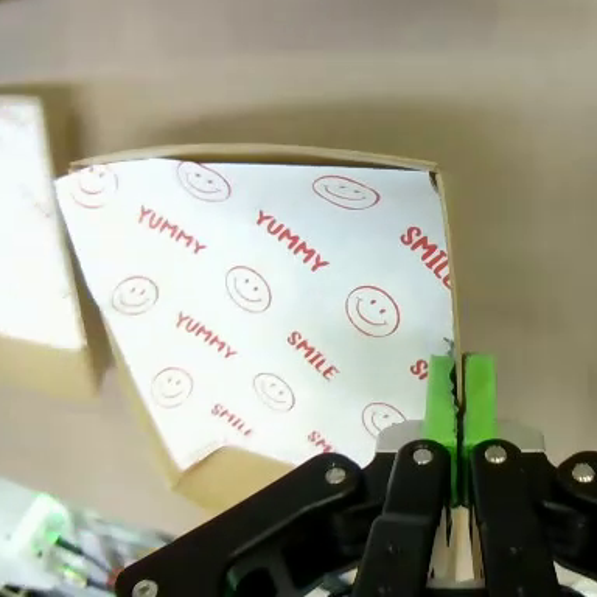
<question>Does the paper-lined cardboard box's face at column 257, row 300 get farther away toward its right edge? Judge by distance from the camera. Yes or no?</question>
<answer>No.</answer>
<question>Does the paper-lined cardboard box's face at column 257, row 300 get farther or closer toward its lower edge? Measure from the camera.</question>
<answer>Farther.</answer>
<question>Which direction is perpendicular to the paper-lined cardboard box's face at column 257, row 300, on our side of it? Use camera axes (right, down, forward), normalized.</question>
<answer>[-0.37, 0.50, -0.79]</answer>
